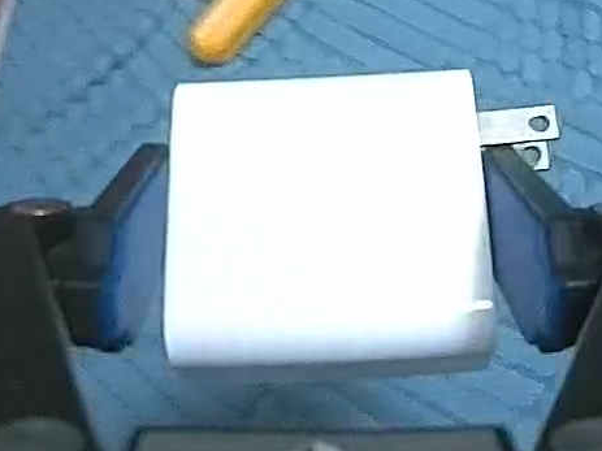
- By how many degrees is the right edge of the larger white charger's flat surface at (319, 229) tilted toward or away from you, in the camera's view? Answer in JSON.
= {"direction": "toward", "degrees": 4}
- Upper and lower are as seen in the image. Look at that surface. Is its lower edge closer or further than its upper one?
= Closer.
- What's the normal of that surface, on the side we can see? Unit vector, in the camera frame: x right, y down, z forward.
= (-0.08, -0.37, -0.93)
